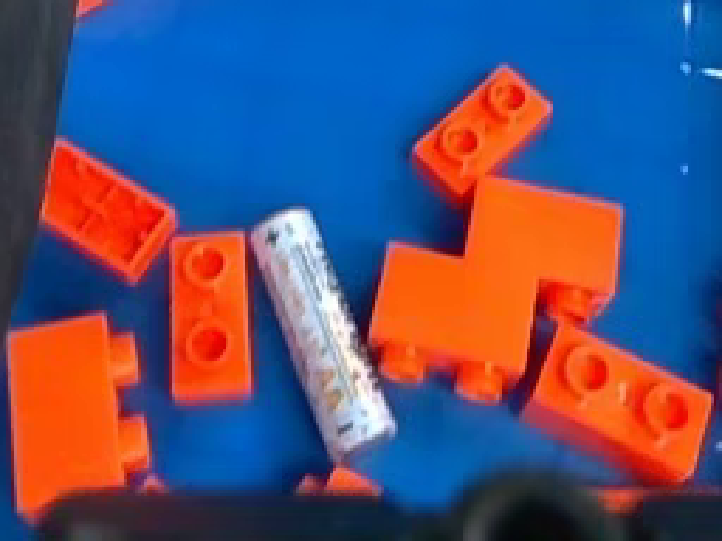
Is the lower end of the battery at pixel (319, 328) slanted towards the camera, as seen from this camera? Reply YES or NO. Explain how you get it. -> Ends: lower (366, 450); upper (274, 214)
Axis, upper to lower (right, down, forward): [0.39, 0.88, -0.27]
Result: YES
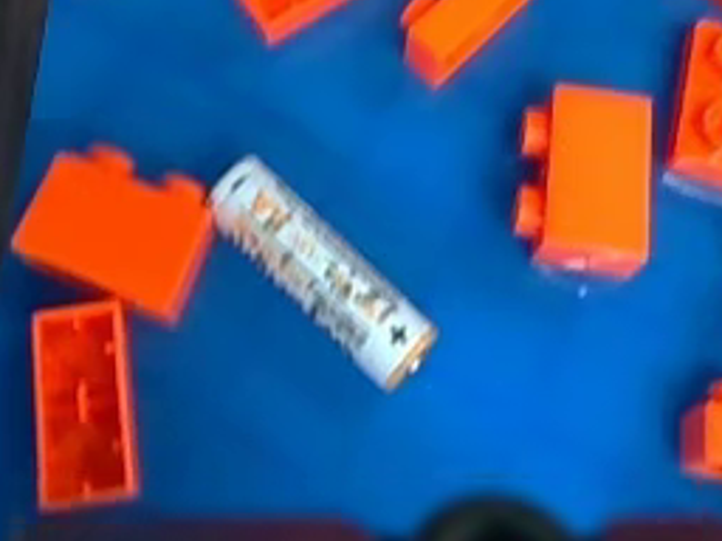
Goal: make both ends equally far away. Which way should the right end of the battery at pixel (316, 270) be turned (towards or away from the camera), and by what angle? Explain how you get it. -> Ends: right (415, 367); left (222, 177)
Axis, left to right (right, down, forward): [0.72, 0.67, -0.16]
Result: turn it 11° away from the camera
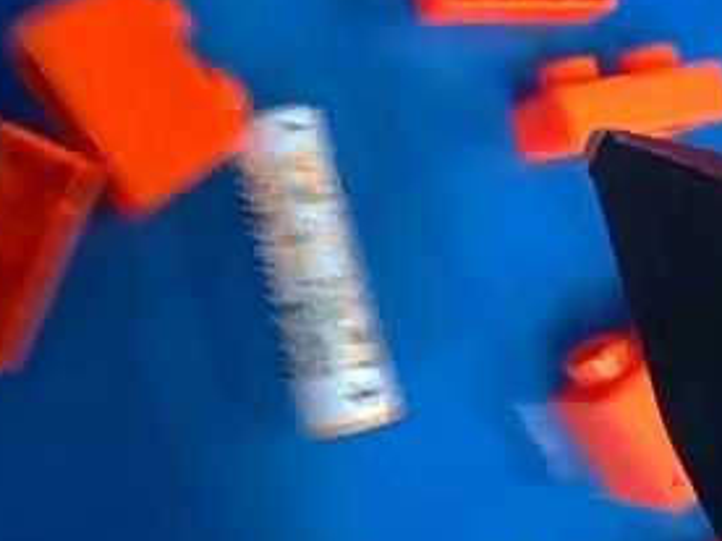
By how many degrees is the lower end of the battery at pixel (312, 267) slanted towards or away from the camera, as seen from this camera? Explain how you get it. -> Ends: lower (357, 432); upper (268, 110)
Axis, upper to lower (right, down, forward): [0.26, 0.96, -0.02]
Result: 2° towards
